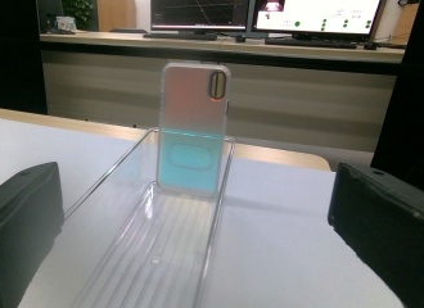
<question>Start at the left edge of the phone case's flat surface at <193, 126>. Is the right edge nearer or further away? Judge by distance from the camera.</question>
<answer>nearer</answer>
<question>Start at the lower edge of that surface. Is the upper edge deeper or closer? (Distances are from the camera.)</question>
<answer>closer</answer>
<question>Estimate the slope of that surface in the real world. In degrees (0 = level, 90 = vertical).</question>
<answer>80 deg</answer>
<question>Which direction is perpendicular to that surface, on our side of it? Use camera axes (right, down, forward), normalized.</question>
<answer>[-0.10, 0.31, -0.94]</answer>
